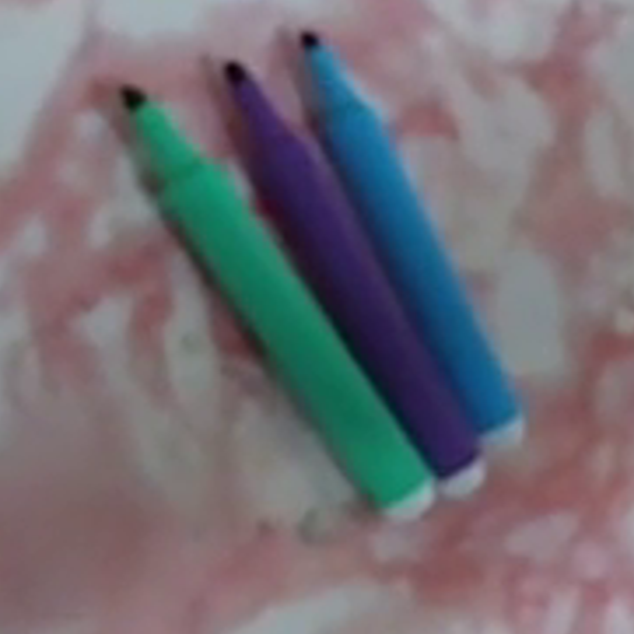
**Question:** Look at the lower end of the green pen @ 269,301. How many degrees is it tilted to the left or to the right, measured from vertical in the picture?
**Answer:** 35° right.

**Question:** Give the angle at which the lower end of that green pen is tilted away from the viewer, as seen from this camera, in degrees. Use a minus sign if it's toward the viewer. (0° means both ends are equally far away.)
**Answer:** 7

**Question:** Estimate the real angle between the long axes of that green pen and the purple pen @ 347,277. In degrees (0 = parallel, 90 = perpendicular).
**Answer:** 9°.

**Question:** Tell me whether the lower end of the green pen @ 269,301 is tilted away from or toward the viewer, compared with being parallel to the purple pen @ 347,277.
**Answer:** Away.

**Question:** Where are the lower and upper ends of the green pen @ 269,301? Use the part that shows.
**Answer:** 417,514 and 124,89

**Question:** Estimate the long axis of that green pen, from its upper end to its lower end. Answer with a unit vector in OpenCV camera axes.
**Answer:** x=0.56, y=0.82, z=0.15

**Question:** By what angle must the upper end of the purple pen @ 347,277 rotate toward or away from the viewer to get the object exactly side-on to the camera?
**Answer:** Turn it 1° toward the viewer.

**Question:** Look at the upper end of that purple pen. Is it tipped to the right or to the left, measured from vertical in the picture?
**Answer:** Left.

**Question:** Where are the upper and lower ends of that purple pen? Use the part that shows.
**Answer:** 222,66 and 474,488

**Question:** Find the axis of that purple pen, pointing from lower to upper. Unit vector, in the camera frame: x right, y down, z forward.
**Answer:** x=-0.52, y=-0.86, z=0.00

